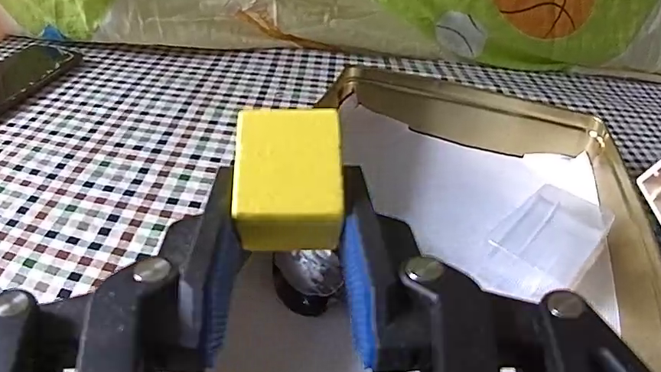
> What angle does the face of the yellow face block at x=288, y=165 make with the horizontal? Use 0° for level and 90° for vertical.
31°
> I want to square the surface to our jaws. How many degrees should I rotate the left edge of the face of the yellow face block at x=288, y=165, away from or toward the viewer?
Turn it 2° toward the viewer
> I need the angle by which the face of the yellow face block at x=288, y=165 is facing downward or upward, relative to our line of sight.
25° up
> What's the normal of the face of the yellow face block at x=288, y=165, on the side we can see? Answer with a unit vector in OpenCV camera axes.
x=0.06, y=-0.39, z=-0.92
